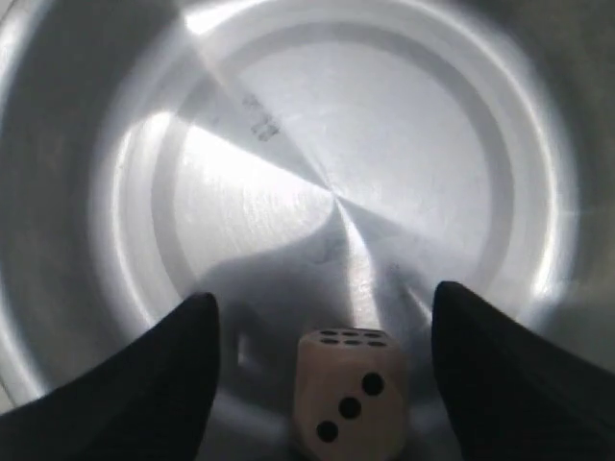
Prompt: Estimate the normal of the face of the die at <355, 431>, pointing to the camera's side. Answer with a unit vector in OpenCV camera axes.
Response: (-0.04, -0.18, -0.98)

